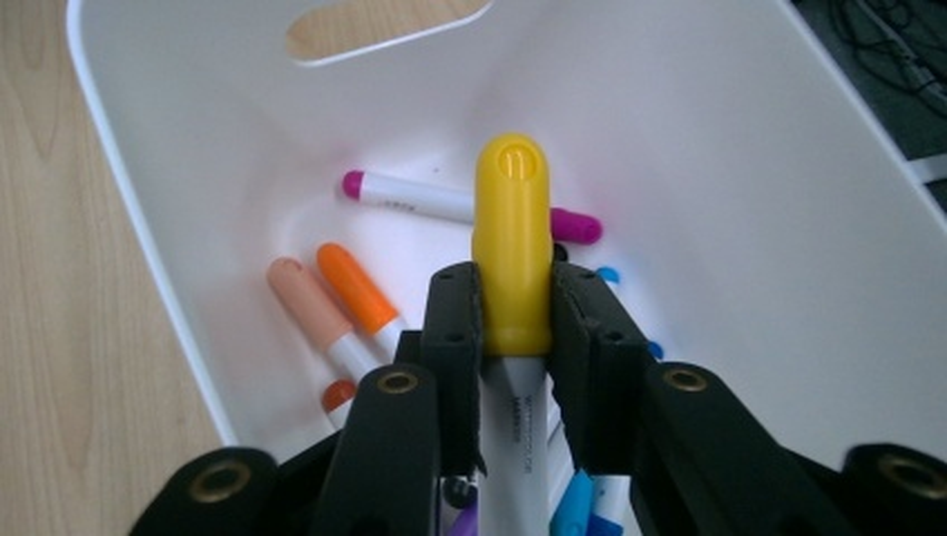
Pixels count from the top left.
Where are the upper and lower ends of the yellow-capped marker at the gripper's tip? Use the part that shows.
column 521, row 134 and column 513, row 356
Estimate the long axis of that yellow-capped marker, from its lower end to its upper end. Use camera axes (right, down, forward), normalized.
(0.06, -0.96, 0.26)
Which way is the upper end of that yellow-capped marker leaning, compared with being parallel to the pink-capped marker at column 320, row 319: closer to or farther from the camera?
Farther from the camera.
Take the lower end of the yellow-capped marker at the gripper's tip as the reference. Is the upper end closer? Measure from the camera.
Nope.
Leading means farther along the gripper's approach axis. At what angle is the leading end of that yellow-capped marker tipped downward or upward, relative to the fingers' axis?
Upward by 58°.
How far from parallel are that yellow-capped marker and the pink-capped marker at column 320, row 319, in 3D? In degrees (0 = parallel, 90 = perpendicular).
45°.
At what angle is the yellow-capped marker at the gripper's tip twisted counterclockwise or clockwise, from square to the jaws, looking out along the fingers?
Clockwise by 4°.
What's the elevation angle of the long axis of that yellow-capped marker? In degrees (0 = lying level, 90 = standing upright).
2°.
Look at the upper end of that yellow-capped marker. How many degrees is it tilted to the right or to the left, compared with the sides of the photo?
To the right by 2°.
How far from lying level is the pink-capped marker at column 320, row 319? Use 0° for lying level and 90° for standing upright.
3°.
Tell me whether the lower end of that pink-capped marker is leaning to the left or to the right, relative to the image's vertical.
To the right.
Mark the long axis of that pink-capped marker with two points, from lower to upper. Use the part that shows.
column 366, row 375 and column 273, row 261
